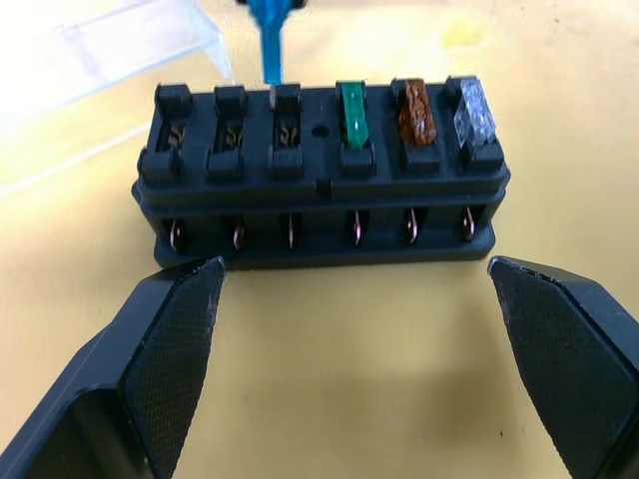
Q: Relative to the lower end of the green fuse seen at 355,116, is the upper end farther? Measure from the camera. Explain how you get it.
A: Ends: upper 351,82; lower 358,149
Axis, lower to upper (right, down, forward): [-0.04, -0.88, 0.47]
Result: Yes.
